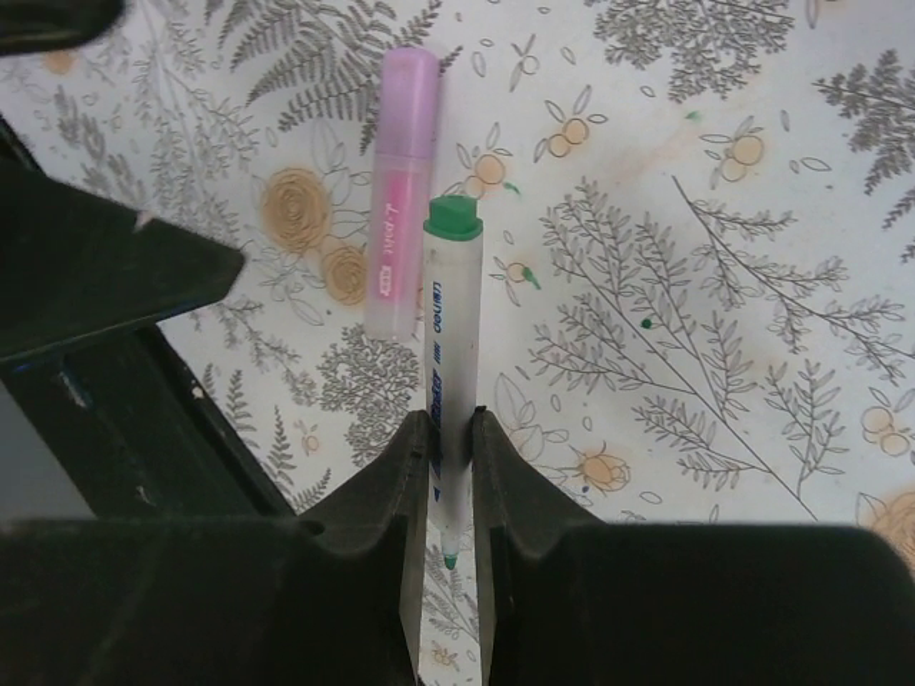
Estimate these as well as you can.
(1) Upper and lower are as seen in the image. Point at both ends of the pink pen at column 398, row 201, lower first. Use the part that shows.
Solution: column 386, row 339 and column 411, row 47
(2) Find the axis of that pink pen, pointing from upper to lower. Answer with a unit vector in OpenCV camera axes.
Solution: (-0.12, 0.95, 0.29)
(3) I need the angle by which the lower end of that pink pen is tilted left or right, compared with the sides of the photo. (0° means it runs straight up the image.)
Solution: 5° left
